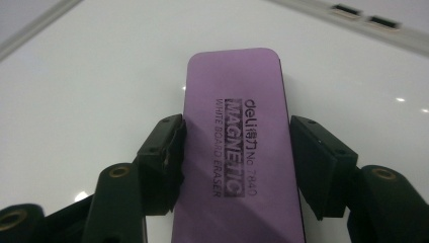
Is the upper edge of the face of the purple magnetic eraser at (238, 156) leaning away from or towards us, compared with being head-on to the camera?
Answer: away
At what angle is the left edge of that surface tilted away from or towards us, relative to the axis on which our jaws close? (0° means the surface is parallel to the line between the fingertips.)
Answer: 8° away
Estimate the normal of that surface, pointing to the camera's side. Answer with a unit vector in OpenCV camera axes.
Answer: [-0.12, -0.39, -0.91]
